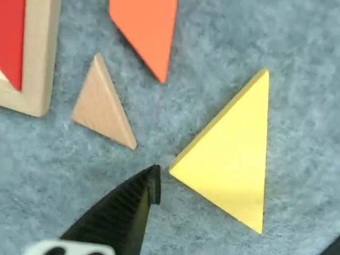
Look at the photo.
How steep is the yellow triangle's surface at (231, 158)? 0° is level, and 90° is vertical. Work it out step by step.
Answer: Normal (right, down, forward): (0.00, 0.48, -0.88)
Up: (-0.08, 0.46, -0.88)
Result: 5 degrees
